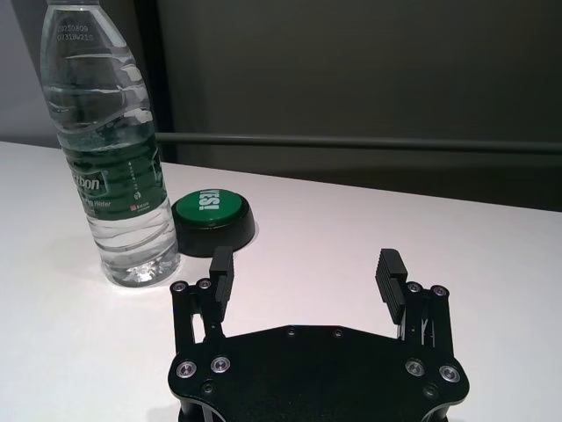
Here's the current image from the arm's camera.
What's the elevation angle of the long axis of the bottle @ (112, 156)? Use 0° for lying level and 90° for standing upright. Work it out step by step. Ends: lower (146, 285); upper (70, 0)
Axis, upper to lower (right, down, forward): [0.02, 0.88, 0.48]
Up: [-0.01, -0.86, -0.51]
Result: 88 degrees
